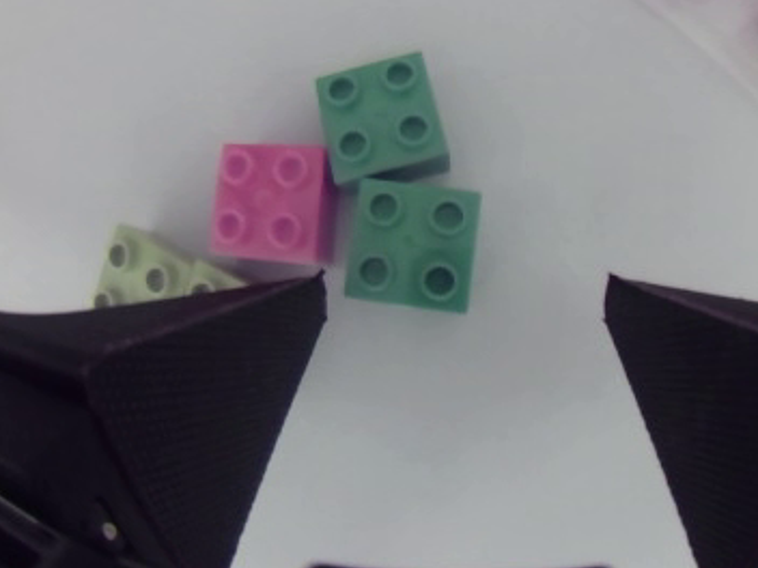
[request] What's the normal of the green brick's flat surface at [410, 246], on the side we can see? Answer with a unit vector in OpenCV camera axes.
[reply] x=-0.16, y=0.01, z=-0.99
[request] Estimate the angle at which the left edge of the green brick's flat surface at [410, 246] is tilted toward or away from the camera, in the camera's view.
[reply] 6° away
